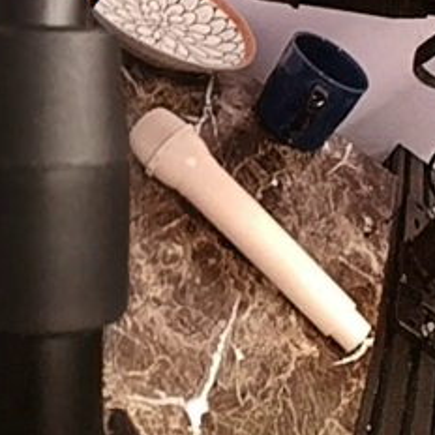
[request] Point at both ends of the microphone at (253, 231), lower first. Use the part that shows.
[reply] (363, 344) and (140, 119)
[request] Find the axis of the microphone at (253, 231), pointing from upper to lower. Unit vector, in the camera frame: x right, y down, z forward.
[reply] (0.71, 0.71, -0.05)
